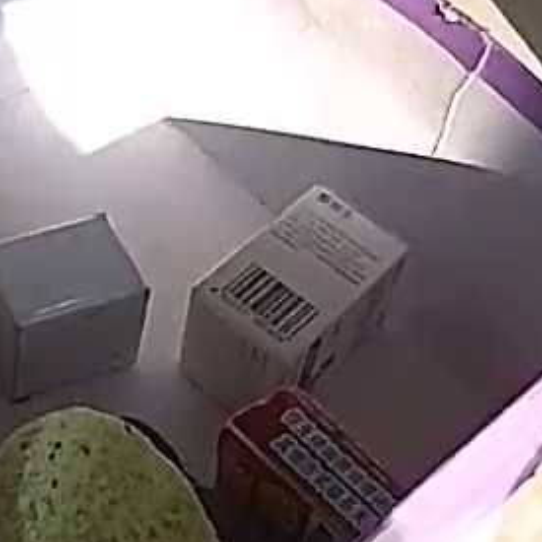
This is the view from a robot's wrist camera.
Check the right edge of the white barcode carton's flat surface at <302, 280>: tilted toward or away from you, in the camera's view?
away from me
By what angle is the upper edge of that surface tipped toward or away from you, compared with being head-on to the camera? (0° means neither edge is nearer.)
away from me by 39 deg
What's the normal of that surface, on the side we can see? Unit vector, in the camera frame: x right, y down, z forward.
(0.17, -0.63, -0.76)
